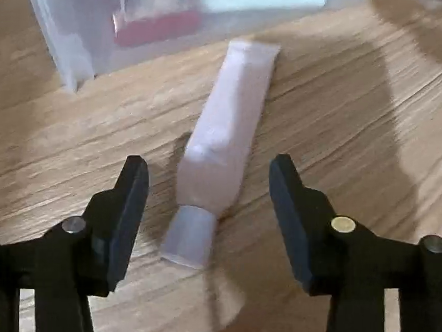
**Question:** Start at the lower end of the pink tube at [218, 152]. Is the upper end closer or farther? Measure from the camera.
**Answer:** farther

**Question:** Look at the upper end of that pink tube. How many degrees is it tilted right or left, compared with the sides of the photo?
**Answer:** right by 19 degrees

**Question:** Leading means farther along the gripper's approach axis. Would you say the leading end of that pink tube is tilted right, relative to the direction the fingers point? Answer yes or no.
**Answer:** yes

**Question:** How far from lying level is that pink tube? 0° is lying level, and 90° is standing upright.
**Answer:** 1 degree

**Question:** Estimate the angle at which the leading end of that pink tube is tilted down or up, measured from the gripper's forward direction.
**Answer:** up by 34 degrees

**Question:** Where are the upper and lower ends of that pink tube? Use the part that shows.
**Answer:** [255, 37] and [178, 265]

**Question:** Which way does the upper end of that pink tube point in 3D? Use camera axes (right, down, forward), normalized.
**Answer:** x=0.28, y=-0.86, z=0.43

